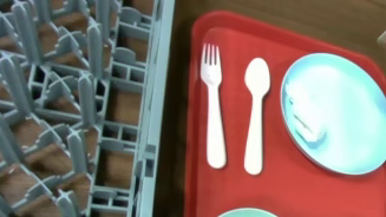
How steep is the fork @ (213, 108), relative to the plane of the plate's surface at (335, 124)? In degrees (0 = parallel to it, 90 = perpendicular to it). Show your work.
Ends: upper (210, 44); lower (217, 168)
Axis, lower to upper (right, down, forward): (0.00, -0.88, 0.48)
Other normal: (0.19, -0.46, -0.87)
Result: 1 deg

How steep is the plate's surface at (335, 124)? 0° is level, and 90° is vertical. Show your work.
Normal (right, down, forward): (0.19, -0.46, -0.87)
Up: (0.19, -0.47, -0.86)
Result: 0 deg

